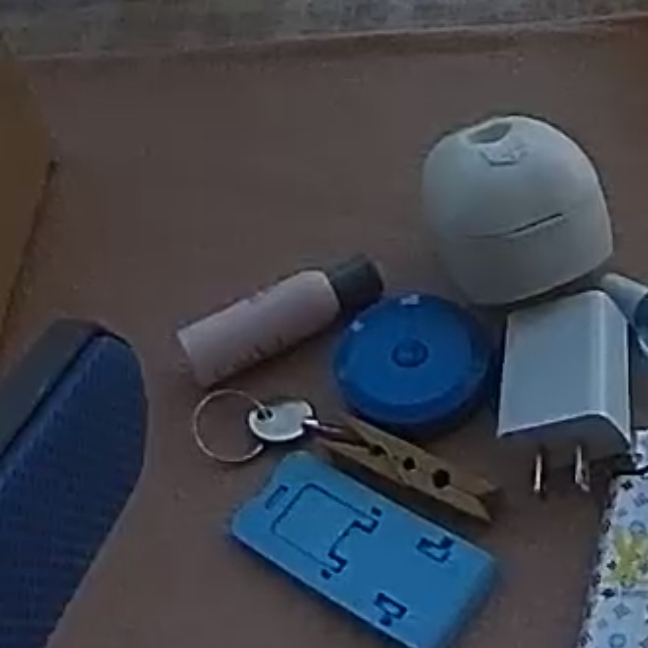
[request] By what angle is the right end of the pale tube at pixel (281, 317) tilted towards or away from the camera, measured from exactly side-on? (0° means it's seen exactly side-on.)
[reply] away by 6 degrees
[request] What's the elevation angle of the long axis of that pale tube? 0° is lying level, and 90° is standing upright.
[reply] 4 degrees
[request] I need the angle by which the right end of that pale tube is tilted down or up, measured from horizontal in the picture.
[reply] up by 25 degrees
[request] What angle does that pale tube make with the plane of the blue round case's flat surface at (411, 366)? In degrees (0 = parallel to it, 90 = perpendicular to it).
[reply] 4 degrees
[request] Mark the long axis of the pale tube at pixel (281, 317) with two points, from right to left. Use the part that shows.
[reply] (377, 271) and (184, 362)
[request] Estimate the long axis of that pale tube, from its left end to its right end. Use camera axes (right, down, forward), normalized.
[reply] (0.89, -0.44, 0.14)
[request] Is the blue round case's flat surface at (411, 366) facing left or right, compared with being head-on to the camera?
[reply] left
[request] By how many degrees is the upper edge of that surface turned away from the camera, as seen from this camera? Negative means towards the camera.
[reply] 33
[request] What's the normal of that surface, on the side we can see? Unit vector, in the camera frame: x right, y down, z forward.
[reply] (-0.24, -0.57, -0.79)
